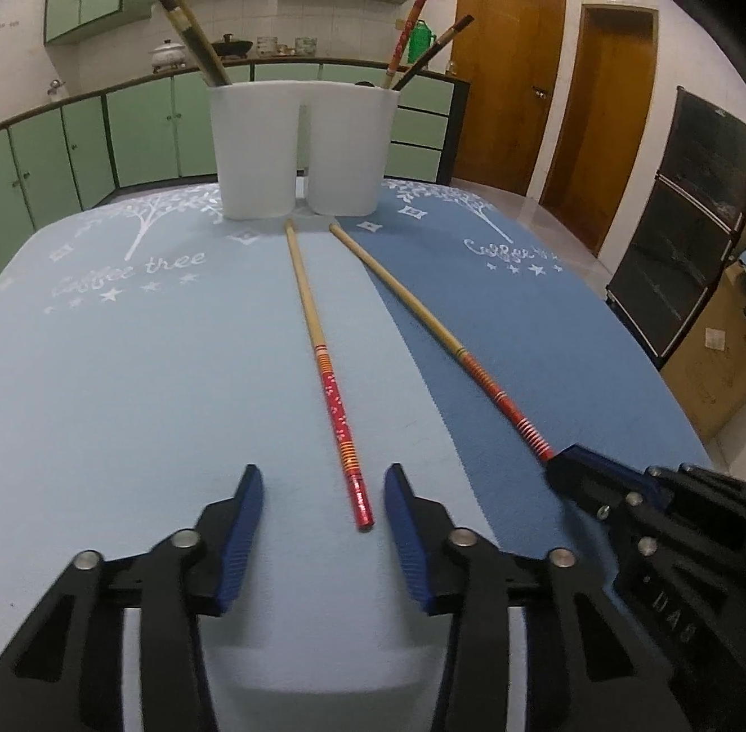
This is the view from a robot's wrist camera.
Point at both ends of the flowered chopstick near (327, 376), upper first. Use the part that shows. (286, 221) and (367, 531)
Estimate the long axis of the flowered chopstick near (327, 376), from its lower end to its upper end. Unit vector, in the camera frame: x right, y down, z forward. [-0.28, -0.74, 0.62]
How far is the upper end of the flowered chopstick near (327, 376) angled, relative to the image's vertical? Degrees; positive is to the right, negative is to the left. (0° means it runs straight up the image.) -15
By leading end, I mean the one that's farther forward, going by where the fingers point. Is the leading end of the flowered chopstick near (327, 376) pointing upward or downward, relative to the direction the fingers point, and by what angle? 36° upward
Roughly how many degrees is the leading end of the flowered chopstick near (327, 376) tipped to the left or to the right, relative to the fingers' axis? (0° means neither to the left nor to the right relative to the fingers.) 13° to the left
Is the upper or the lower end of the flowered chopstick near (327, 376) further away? the upper end
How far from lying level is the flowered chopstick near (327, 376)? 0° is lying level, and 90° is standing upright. 0°
